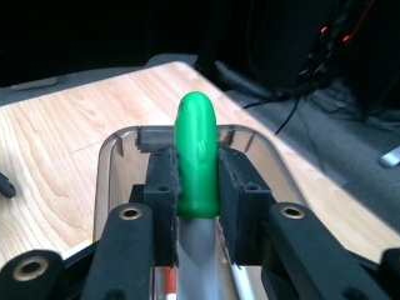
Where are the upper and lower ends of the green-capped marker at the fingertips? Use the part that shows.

192,91 and 200,217

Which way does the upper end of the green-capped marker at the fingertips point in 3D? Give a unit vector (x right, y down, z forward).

(-0.07, -0.93, 0.37)

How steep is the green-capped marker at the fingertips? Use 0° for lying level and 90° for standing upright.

21°.

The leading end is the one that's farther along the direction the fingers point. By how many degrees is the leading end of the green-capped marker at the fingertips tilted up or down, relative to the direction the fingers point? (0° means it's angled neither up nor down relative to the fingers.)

Up by 50°.

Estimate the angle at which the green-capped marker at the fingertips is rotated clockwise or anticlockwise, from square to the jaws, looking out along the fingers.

Anticlockwise by 2°.

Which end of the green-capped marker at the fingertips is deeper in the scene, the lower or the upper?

Upper.

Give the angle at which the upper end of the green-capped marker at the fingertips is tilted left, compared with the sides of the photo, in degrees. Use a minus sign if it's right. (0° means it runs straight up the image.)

4

